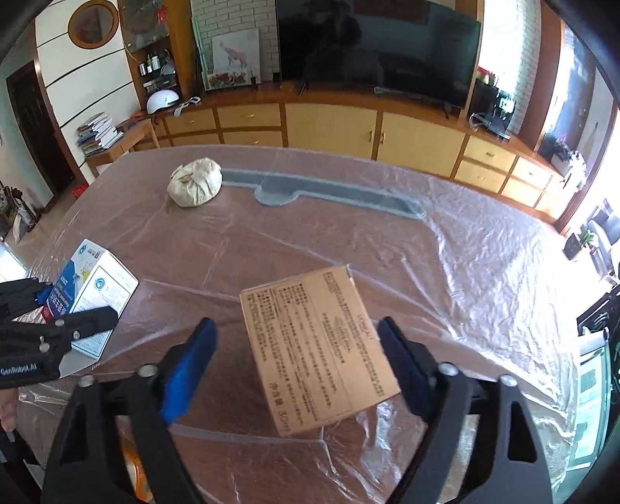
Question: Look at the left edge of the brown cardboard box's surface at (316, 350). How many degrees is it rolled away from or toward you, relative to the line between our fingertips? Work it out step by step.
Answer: Normal (right, down, forward): (0.01, -0.62, -0.79)
Line between the fingertips: (1.00, 0.00, 0.05)
Result: Away by 2°

